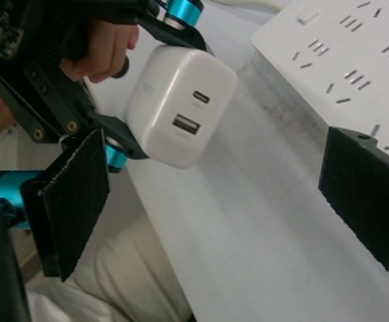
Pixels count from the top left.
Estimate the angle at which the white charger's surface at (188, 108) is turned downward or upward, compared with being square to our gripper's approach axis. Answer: downward by 3°
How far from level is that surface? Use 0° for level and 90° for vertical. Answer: 68°
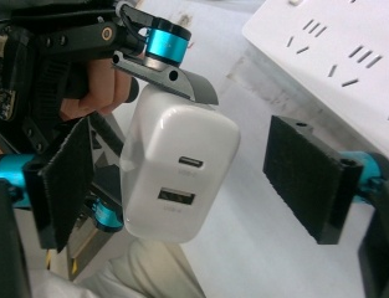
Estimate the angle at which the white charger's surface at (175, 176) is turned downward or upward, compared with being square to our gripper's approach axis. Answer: downward by 3°
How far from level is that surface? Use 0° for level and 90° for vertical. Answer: 68°
